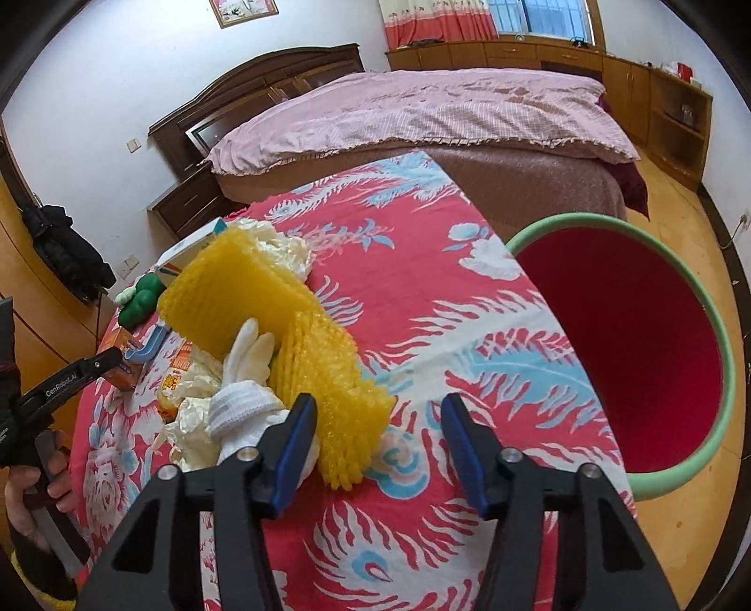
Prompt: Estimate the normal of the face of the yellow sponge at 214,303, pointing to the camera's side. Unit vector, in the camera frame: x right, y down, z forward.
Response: (0.10, 0.47, -0.88)

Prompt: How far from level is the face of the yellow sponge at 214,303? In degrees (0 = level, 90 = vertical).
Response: 72 degrees

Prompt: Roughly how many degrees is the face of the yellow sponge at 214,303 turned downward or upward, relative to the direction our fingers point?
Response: 17 degrees downward

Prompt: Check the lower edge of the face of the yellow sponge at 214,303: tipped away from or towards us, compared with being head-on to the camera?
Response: away from us

